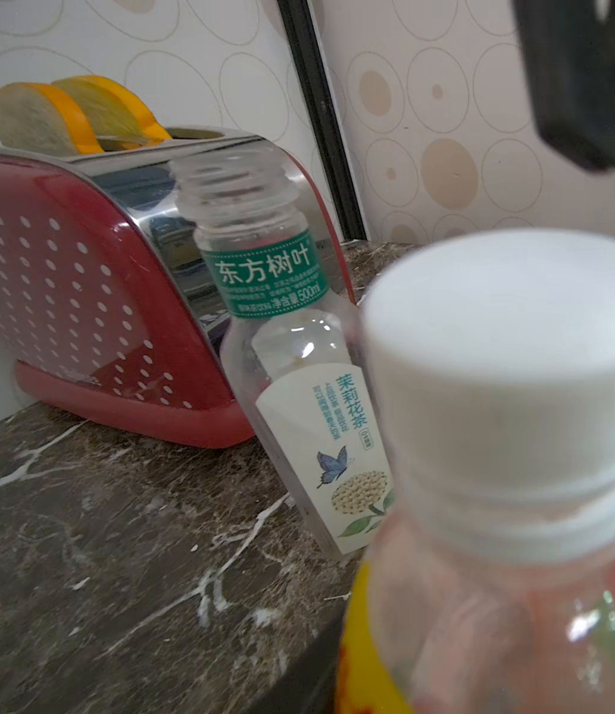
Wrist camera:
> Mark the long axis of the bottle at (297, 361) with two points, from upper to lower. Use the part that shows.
(220, 146) and (363, 546)
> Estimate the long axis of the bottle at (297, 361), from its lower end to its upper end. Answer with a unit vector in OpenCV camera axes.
x=-0.28, y=-0.89, z=-0.35
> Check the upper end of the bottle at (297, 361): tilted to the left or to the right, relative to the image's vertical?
left
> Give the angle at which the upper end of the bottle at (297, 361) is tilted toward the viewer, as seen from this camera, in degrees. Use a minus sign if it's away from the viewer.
25
